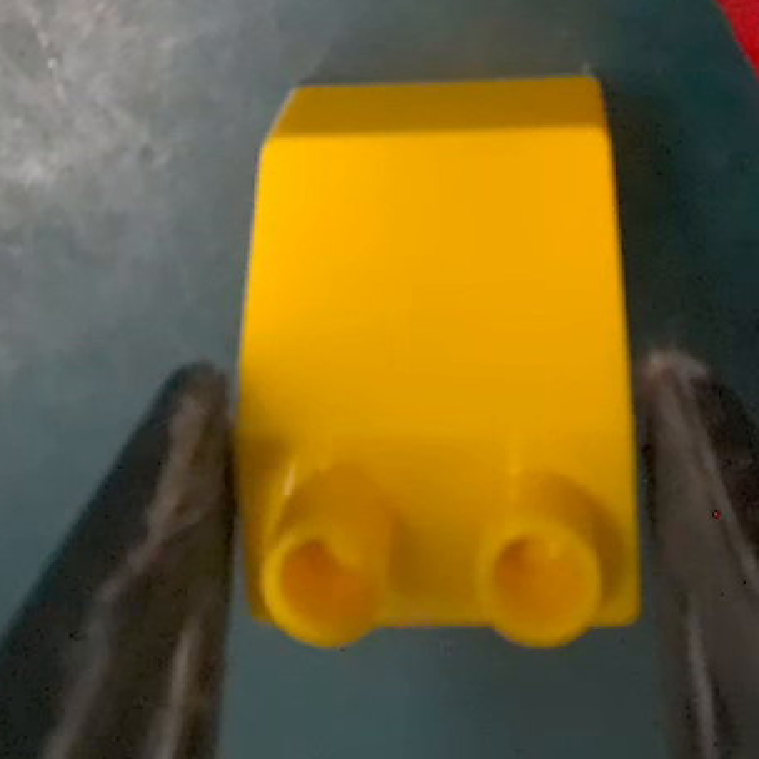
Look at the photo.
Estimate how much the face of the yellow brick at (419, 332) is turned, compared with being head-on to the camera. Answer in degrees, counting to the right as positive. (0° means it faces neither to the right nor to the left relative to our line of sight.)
-4
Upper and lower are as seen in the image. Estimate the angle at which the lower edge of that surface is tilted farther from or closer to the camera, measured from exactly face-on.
16° closer to the camera
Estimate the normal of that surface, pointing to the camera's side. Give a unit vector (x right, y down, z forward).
(-0.09, -0.24, -0.97)
